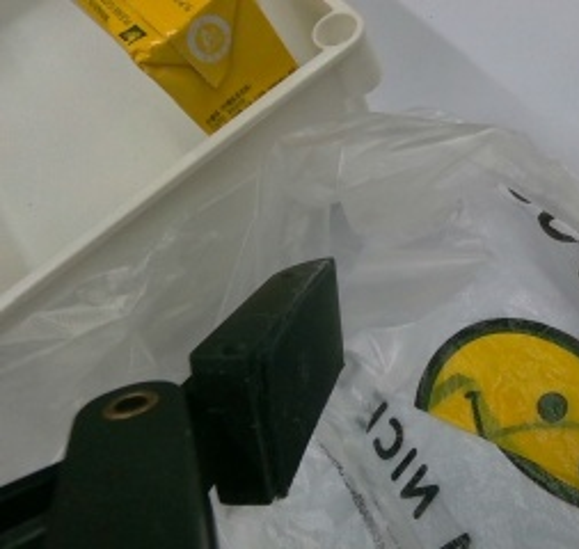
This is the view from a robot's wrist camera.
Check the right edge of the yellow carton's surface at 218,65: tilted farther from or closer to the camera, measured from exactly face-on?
Farther.

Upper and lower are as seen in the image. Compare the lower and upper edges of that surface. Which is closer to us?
Upper.

